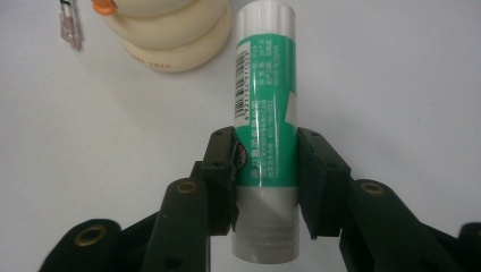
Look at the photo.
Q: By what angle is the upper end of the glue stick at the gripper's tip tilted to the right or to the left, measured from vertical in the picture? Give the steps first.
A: Ends: upper (265,0); lower (269,263)
Result: 1 degree left
